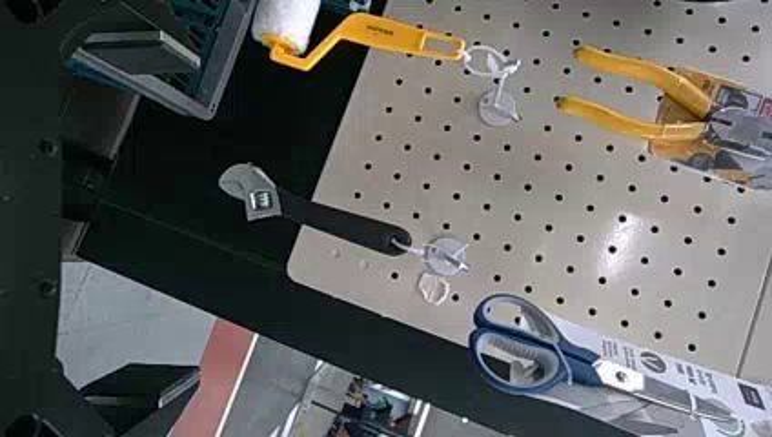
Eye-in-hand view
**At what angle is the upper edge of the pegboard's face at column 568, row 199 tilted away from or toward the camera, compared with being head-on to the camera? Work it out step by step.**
Normal (right, down, forward): [-0.10, -0.08, -0.99]
Result: 8° away

